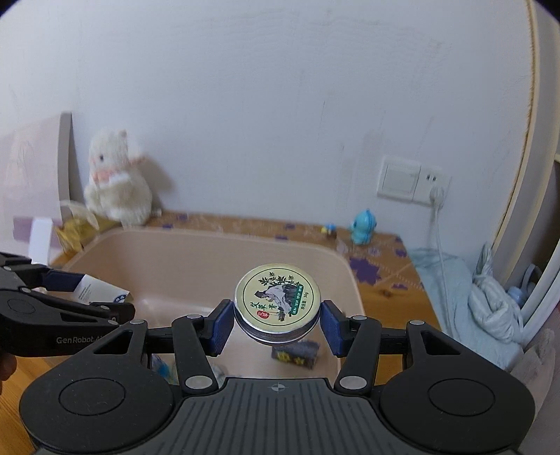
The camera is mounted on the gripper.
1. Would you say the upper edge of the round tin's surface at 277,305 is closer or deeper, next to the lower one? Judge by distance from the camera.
deeper
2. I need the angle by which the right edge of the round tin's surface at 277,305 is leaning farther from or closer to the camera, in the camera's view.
0 degrees
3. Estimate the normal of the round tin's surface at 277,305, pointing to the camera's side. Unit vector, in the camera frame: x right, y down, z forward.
[0.01, -0.77, -0.64]
